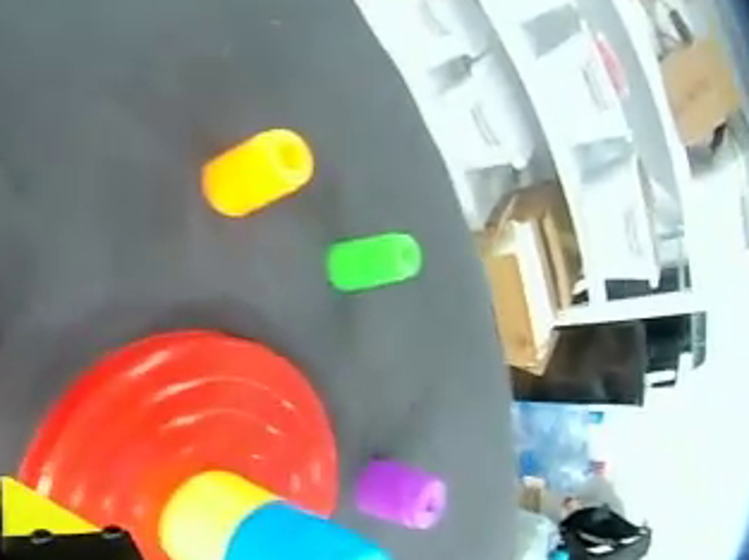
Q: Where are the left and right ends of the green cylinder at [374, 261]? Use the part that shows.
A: [327, 270] and [421, 252]
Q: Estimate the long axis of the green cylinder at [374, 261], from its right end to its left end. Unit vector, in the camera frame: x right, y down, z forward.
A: [-0.88, 0.13, 0.46]
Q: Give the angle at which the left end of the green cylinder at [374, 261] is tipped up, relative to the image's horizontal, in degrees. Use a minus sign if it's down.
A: -10
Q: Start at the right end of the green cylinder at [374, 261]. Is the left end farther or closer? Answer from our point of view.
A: Farther
